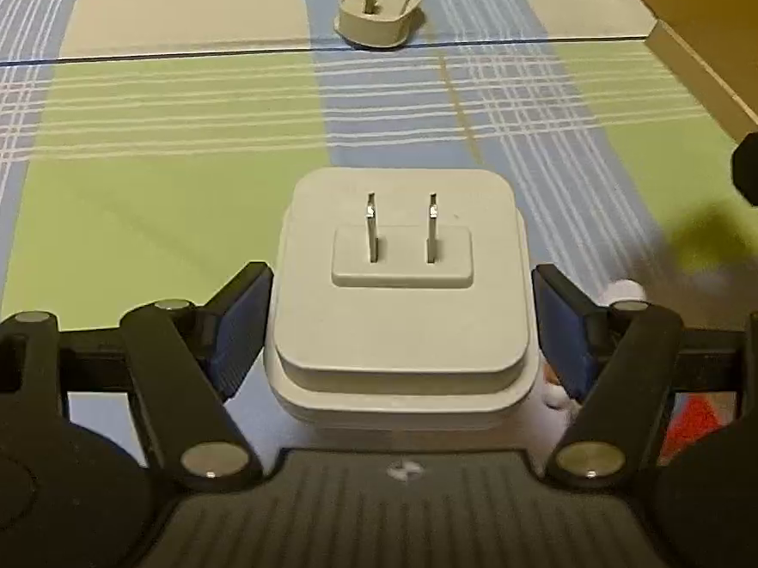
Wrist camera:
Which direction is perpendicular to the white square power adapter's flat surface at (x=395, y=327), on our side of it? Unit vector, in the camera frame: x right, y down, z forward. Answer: x=-0.03, y=-0.51, z=-0.86
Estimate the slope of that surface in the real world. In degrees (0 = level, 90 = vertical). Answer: 7 deg
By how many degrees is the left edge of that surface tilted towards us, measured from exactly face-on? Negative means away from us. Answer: 0
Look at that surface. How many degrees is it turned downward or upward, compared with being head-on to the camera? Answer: Up by 27 deg
